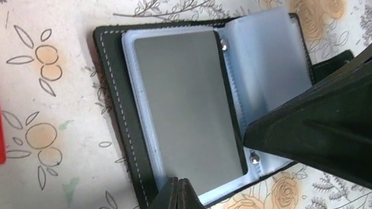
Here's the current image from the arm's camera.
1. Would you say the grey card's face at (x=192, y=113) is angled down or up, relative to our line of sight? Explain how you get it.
Normal (right, down, forward): [0.53, -0.15, -0.83]
Result: Up
